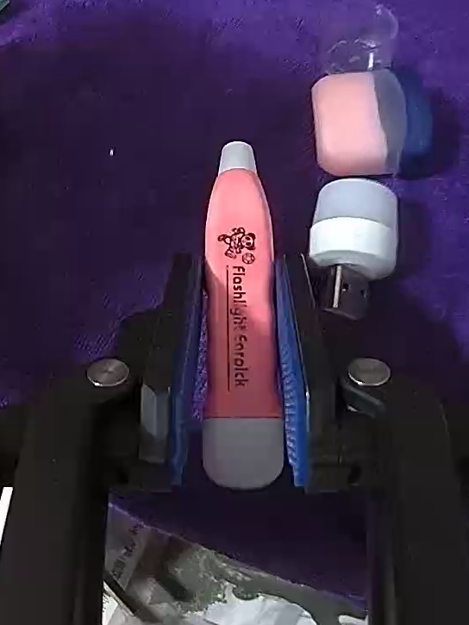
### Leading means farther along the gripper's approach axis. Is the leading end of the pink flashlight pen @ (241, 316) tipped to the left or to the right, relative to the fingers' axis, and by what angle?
left by 2 degrees

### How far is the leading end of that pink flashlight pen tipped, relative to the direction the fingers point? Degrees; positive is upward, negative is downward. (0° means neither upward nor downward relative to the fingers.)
32

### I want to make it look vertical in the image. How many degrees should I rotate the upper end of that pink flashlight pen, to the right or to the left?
turn it right by 2 degrees

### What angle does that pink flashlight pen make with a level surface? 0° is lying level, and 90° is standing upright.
8 degrees

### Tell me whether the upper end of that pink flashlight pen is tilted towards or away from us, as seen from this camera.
away

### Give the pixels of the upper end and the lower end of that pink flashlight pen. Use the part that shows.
(234, 142) and (249, 489)

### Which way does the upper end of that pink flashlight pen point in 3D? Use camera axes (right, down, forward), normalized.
x=-0.03, y=-0.91, z=0.41

